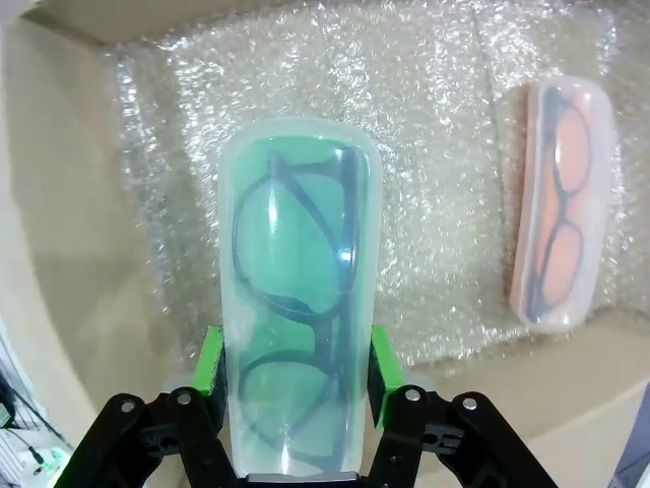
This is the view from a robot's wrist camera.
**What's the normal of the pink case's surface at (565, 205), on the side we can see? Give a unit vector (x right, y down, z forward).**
x=0.02, y=0.20, z=-0.98

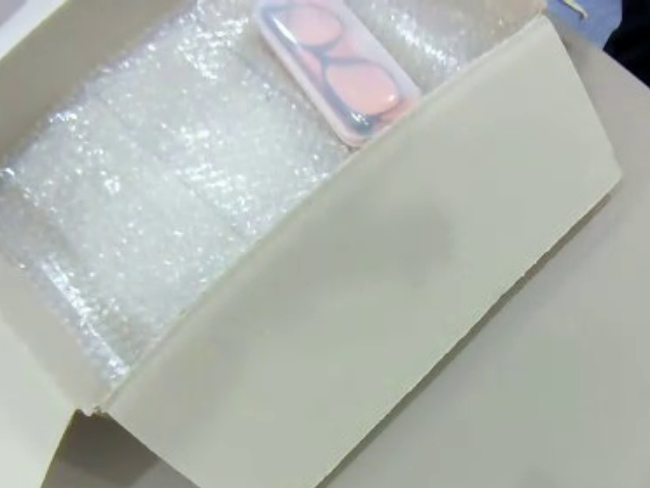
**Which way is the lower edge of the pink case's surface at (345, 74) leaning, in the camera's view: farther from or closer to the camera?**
Closer.

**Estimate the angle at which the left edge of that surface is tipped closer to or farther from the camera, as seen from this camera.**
Farther by 6 deg.

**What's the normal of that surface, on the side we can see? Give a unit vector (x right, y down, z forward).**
x=-0.12, y=-0.40, z=-0.91

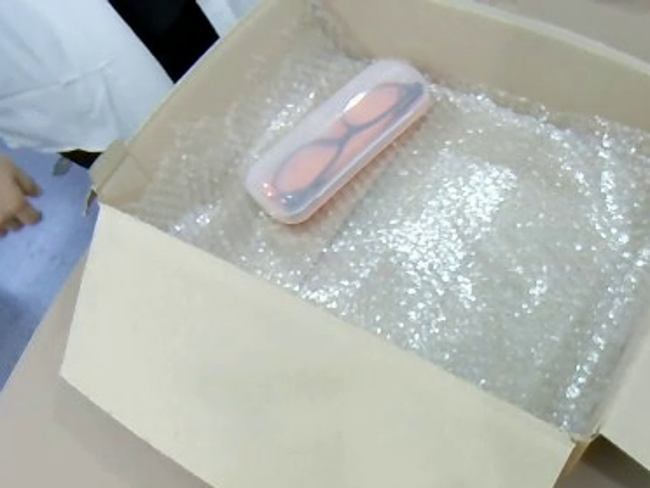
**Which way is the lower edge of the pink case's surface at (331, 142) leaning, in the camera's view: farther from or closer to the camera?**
Closer.

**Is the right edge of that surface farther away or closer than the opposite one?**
Closer.

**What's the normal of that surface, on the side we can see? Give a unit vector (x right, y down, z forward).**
x=-0.26, y=-0.48, z=-0.84

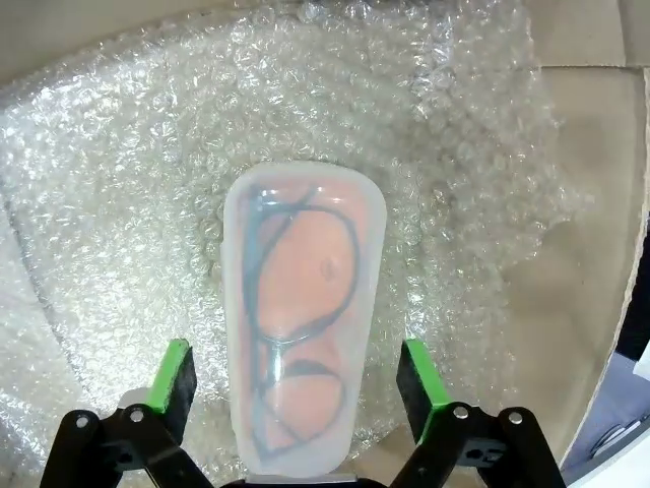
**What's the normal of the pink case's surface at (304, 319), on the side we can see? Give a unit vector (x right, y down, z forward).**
x=0.16, y=0.32, z=-0.94

